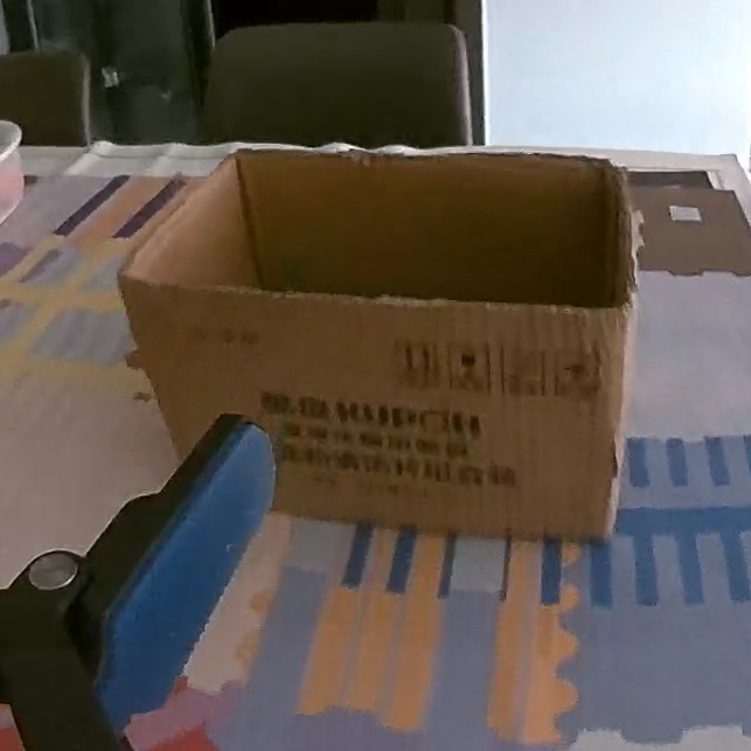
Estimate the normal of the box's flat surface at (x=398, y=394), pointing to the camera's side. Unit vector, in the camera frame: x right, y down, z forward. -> [-0.26, 0.66, -0.71]
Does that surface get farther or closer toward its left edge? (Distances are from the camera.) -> Farther.
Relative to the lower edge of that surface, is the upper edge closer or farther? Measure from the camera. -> Closer.
